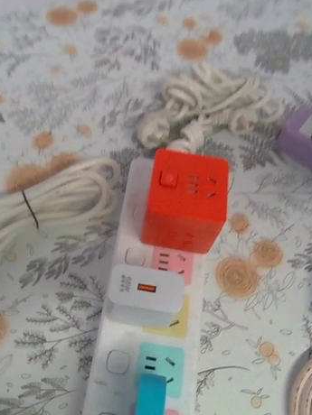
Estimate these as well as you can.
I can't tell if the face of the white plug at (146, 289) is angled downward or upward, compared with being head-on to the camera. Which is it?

Upward.

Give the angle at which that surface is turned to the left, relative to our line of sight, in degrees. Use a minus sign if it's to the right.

-6

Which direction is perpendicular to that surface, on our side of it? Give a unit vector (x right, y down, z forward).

x=0.12, y=-0.48, z=-0.87

